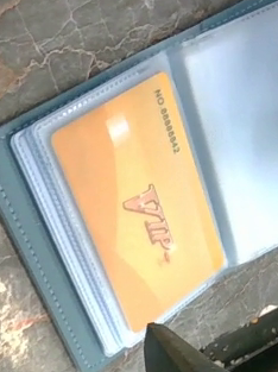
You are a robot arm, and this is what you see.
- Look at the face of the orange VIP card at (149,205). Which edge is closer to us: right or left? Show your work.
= Normal (right, down, forward): (0.59, 0.08, -0.80)
Result: The left edge.
